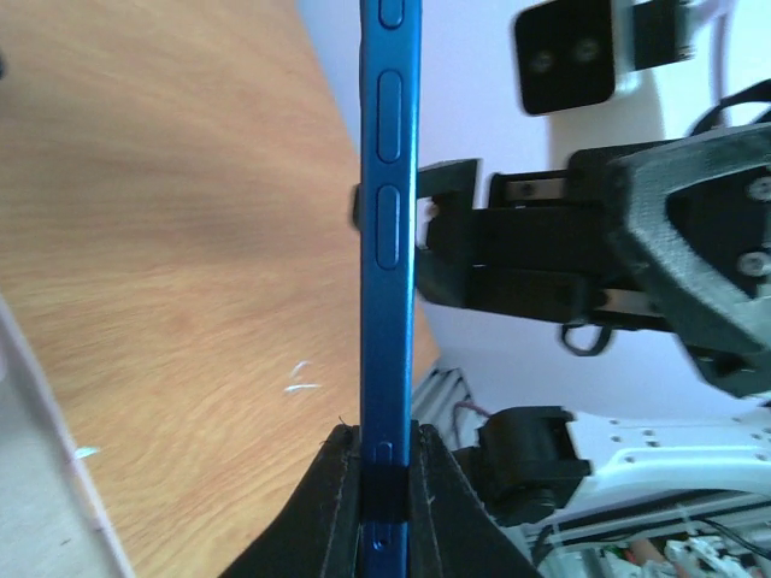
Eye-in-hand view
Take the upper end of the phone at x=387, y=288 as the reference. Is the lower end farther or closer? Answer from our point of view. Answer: Farther
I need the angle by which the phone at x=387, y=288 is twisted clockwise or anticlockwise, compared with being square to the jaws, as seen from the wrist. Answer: 1 deg clockwise
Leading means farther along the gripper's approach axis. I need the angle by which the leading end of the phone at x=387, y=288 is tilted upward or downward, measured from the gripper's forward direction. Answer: 74 deg up
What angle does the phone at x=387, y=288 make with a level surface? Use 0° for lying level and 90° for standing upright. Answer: 26 deg
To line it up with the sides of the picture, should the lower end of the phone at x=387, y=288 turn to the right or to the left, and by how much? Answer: Turn it 1 deg right
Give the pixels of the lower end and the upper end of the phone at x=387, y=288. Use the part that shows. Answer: x=379, y=577 and x=394, y=0
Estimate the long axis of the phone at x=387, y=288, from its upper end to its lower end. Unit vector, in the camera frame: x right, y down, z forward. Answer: x=-0.03, y=0.98, z=0.18
